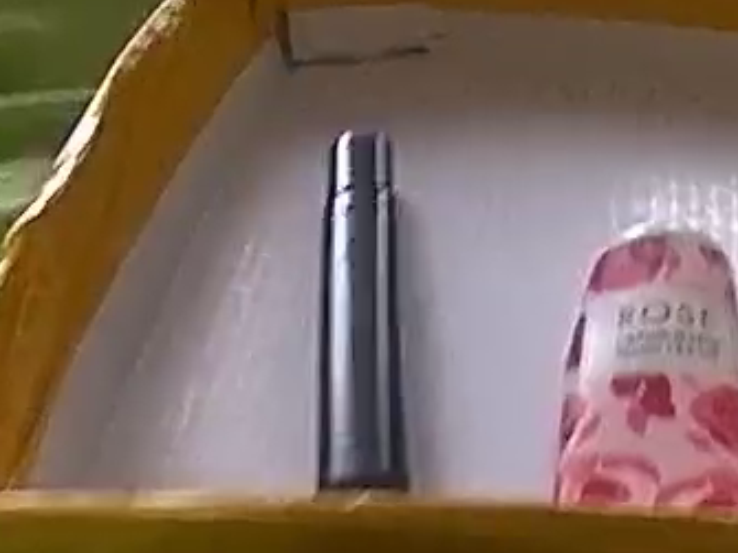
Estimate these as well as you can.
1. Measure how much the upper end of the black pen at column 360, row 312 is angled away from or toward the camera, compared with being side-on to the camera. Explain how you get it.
Ends: upper column 362, row 130; lower column 363, row 495
Axis, lower to upper (right, down, forward): [-0.03, -0.57, 0.82]
Result: Away by 55 degrees.
